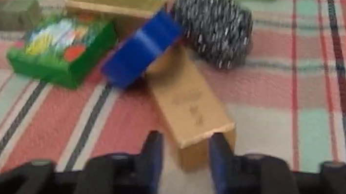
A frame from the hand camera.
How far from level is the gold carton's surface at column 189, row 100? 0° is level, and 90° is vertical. 3°
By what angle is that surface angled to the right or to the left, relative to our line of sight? Left by 9°
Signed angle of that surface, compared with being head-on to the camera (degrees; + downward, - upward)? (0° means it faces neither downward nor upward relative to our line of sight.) -45
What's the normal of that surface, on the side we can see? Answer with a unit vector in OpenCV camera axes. x=-0.14, y=-0.72, z=-0.68
